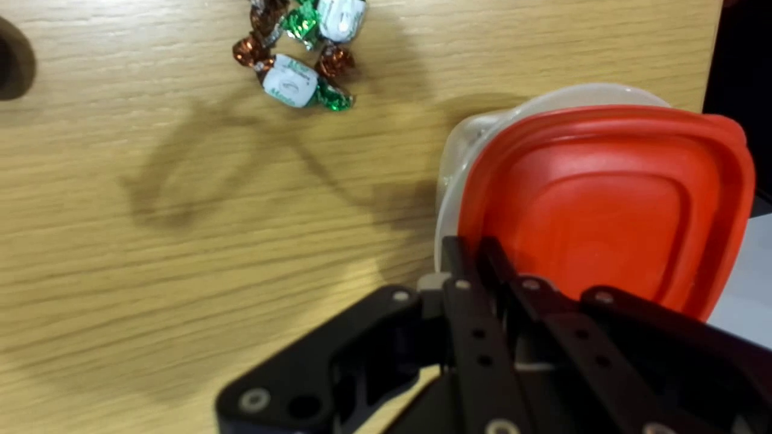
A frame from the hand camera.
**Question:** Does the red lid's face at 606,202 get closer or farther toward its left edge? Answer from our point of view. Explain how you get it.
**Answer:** Normal (right, down, forward): x=0.10, y=0.52, z=-0.85
Result: closer

